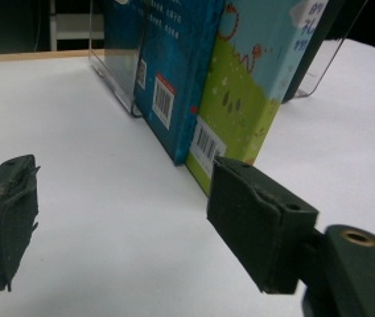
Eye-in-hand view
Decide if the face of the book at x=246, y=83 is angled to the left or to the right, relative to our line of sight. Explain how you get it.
Normal (right, down, forward): [-0.88, 0.17, -0.45]
Result: to the left
